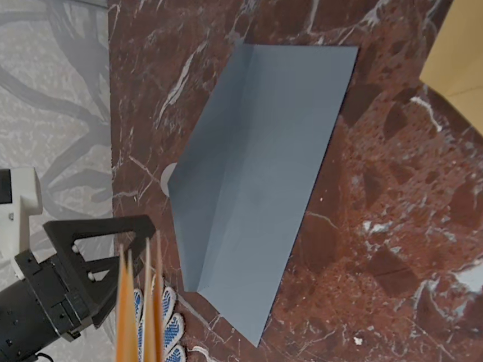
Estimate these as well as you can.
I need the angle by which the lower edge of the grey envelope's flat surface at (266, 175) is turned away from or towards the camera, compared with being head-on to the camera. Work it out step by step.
Normal (right, down, forward): (-0.78, -0.08, -0.63)
Result: towards by 8 deg
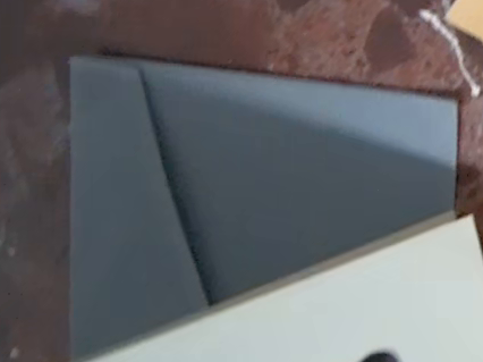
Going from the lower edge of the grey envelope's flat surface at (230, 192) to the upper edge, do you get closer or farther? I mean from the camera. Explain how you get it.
Normal (right, down, forward): (-0.55, 0.31, -0.77)
Result: closer
